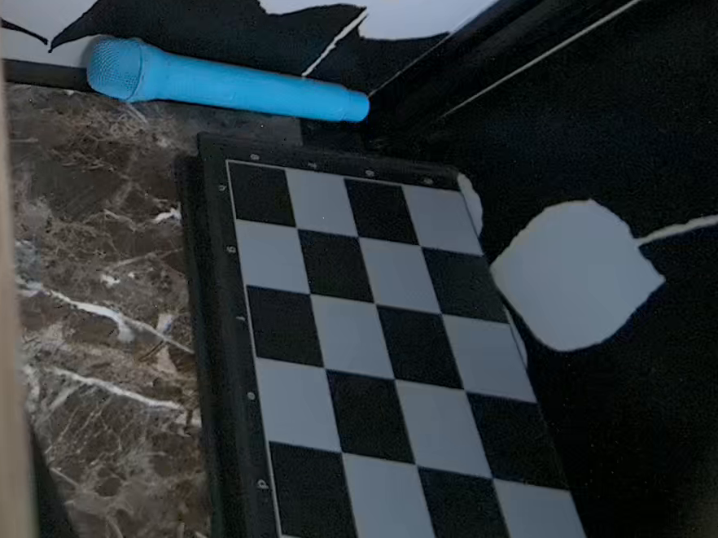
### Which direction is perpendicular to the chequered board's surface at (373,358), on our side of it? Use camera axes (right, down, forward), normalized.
[0.57, -0.28, -0.77]

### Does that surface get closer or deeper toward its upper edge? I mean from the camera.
Deeper

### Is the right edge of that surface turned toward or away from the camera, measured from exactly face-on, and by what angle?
Away by 36°

